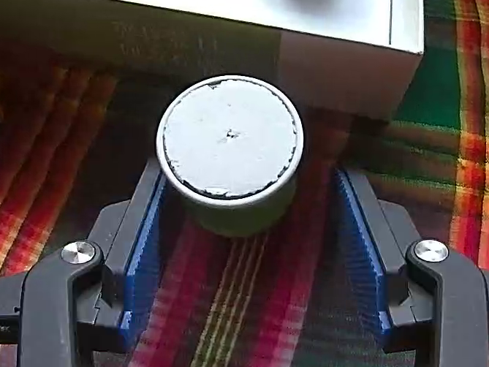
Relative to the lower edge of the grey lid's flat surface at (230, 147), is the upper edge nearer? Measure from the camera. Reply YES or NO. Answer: NO
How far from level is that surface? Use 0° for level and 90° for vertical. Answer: 3 degrees
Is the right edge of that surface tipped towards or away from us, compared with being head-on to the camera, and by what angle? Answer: 3 degrees towards
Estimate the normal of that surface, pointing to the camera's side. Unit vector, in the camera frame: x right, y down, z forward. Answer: (-0.02, -0.32, -0.95)
